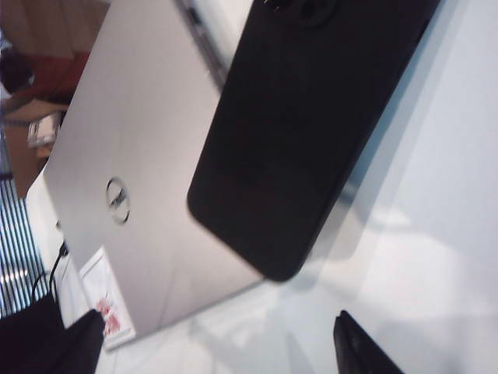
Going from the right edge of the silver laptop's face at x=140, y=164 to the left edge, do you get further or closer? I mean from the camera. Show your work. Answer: Normal (right, down, forward): (-0.69, 0.17, -0.71)
Result: further
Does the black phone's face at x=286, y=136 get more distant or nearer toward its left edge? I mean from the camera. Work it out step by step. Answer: Normal (right, down, forward): (-0.55, 0.10, -0.83)
Result: more distant
